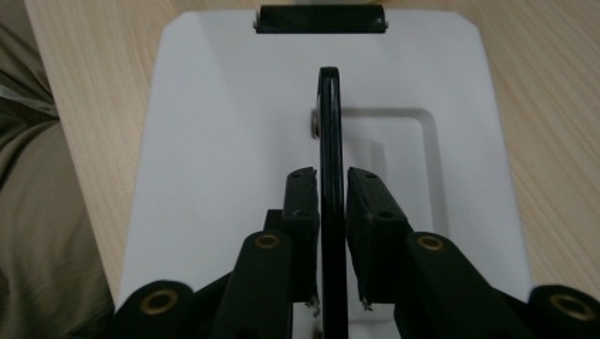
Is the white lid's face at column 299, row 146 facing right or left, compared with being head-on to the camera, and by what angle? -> Right by 1°.
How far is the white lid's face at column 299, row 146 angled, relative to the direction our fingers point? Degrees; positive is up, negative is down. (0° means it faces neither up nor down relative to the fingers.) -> 32
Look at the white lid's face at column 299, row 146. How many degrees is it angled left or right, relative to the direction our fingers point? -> 0°.
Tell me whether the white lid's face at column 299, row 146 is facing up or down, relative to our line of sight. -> Up.
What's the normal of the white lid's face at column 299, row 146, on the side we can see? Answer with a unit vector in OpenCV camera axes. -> x=0.01, y=-0.24, z=-0.97
